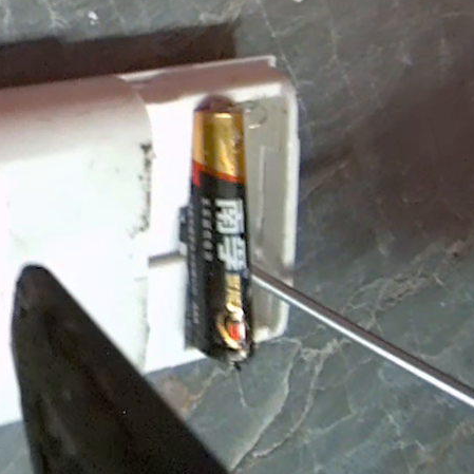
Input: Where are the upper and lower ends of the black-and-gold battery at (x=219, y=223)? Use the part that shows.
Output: (x=217, y=98) and (x=220, y=360)
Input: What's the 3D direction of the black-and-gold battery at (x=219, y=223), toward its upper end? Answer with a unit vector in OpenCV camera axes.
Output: (0.09, -0.92, -0.39)
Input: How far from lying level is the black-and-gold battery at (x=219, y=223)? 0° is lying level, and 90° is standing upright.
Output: 4°
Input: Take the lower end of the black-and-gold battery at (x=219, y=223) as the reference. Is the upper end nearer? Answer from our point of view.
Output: yes
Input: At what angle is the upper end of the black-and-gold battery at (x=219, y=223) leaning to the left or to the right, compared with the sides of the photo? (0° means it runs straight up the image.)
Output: to the left by 1°
